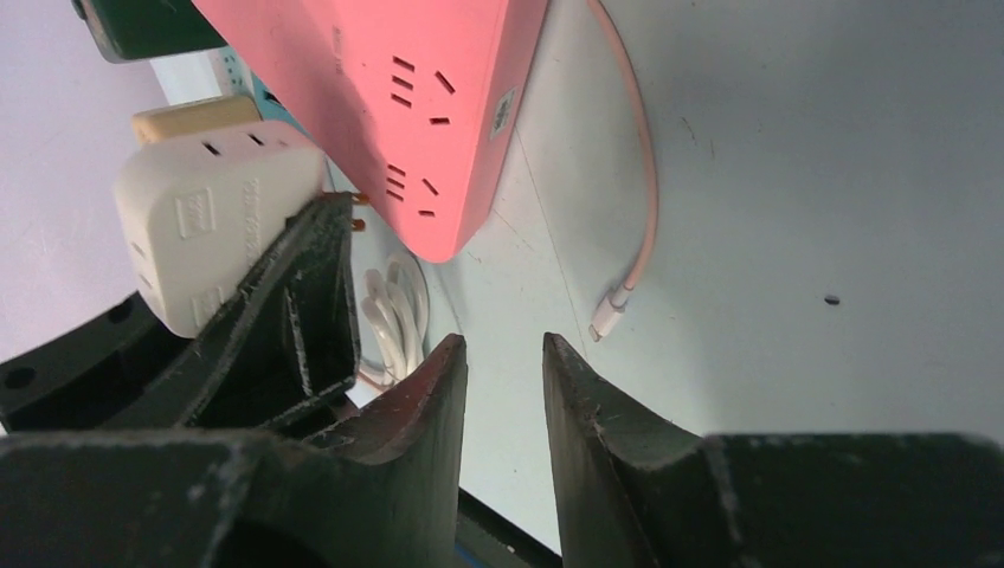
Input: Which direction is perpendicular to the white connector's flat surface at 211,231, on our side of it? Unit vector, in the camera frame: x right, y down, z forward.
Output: x=0.73, y=0.59, z=-0.34
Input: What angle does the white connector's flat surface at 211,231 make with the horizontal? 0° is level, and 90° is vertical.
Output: 82°
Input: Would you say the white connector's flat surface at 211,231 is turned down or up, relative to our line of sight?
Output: down
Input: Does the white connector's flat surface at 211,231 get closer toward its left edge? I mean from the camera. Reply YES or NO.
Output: YES
